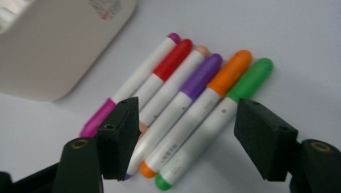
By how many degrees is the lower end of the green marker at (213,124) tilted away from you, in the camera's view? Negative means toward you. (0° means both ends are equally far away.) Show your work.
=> Ends: lower (159,188); upper (268,58)
Axis, upper to lower (right, down, forward): [-0.65, 0.75, -0.06]
Result: -7
